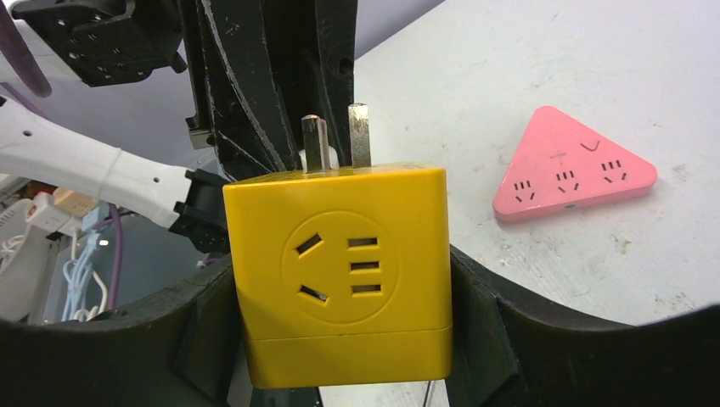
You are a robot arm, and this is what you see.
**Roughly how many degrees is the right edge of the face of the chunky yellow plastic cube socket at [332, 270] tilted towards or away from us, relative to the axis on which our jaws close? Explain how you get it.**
Normal (right, down, forward): (-0.02, 0.11, -0.99)
Line between the fingertips: (1.00, 0.00, 0.01)
Result: 2 degrees towards us

